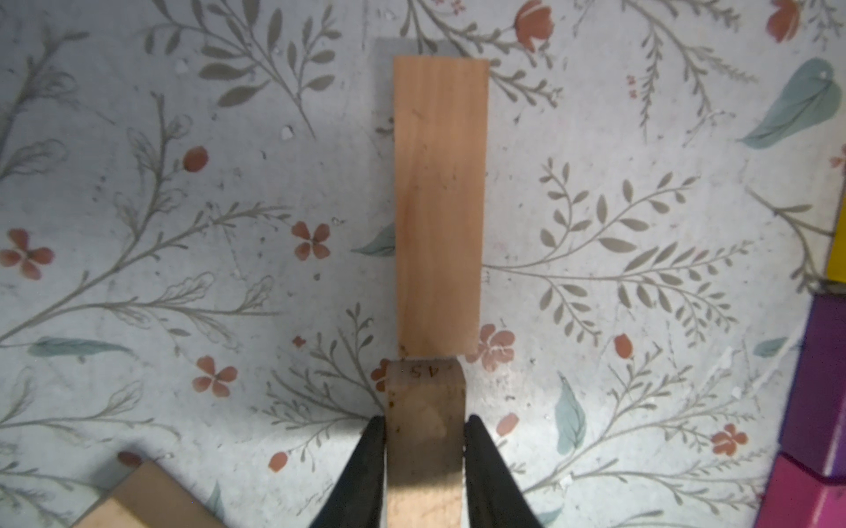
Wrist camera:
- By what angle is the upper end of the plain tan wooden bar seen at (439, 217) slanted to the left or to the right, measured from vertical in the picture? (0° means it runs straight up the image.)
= 1 degree right.
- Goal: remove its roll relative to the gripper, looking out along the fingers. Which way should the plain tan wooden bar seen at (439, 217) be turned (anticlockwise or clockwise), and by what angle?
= Turn it 1 degree anticlockwise.
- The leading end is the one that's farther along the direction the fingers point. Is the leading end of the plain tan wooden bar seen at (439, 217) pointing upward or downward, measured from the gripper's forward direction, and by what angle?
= 74 degrees up.
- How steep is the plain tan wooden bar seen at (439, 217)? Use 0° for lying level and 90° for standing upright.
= 0 degrees.
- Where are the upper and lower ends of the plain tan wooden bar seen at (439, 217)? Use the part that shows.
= (443, 55) and (436, 358)
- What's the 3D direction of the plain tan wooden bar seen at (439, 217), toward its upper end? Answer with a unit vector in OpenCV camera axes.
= x=0.01, y=-0.98, z=-0.19
